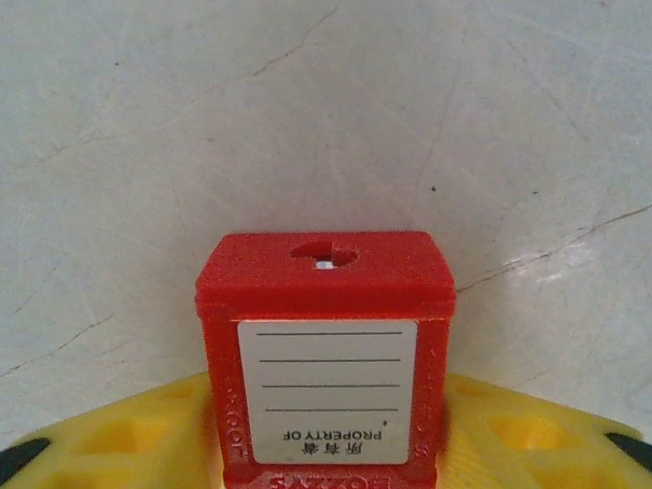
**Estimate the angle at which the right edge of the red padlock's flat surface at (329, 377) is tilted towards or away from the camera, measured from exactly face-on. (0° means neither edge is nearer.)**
1° towards the camera

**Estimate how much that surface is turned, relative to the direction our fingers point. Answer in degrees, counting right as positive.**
-2

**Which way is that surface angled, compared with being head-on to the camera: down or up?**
down

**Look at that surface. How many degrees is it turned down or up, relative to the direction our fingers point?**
6° up

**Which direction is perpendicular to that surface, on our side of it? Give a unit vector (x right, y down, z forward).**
[-0.02, 0.37, -0.93]

